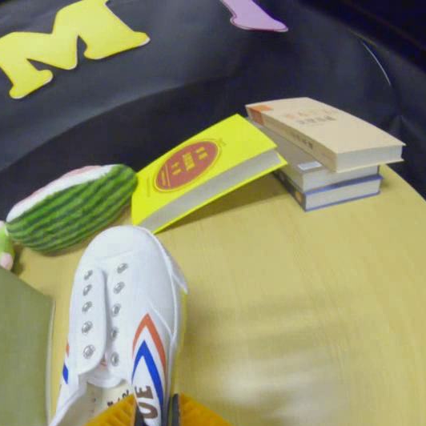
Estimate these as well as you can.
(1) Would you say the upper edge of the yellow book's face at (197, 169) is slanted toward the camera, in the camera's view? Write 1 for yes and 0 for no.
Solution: 0
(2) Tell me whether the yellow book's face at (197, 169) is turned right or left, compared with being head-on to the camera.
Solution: Left.
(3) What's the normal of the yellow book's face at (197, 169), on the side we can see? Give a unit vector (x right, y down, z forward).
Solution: x=-0.52, y=-0.55, z=-0.65
